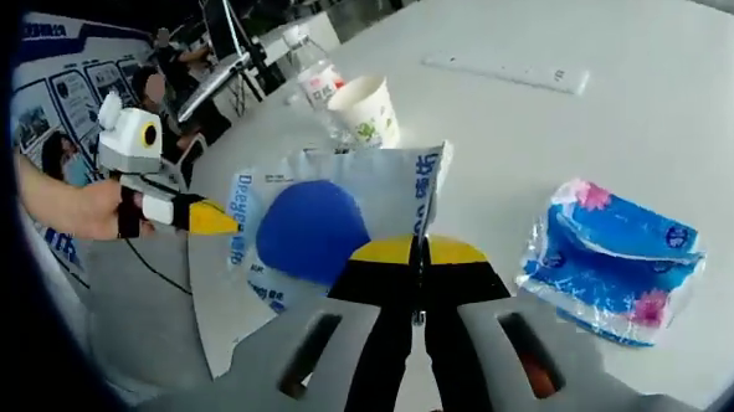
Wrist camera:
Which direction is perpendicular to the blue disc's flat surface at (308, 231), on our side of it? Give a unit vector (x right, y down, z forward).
(-0.52, -0.20, -0.83)

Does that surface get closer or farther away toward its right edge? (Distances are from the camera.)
Closer

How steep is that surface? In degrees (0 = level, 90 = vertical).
22°

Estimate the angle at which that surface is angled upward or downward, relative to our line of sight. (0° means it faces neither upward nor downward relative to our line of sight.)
Upward by 11°

